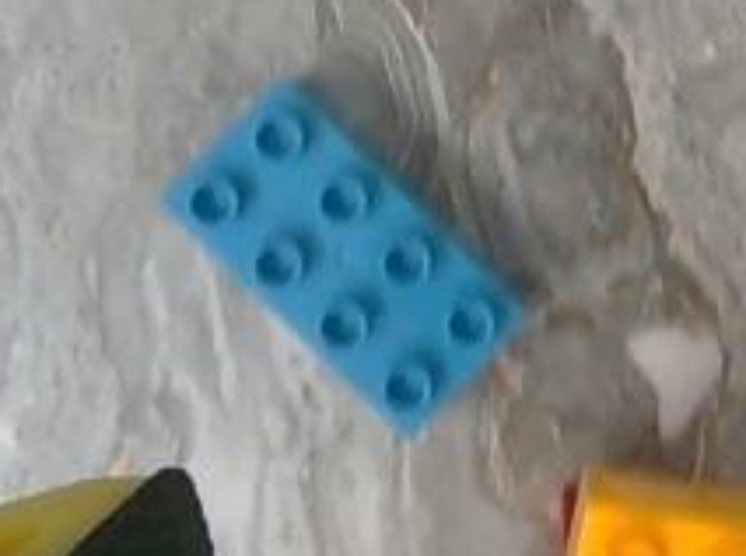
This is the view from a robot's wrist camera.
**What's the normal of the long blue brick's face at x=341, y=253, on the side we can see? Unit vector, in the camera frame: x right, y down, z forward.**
[-0.09, 0.15, -0.98]

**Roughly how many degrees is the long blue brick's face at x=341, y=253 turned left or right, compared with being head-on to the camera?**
Left by 6 degrees.

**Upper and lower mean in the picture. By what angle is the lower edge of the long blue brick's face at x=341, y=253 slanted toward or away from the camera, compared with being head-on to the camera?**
Away from the camera by 8 degrees.

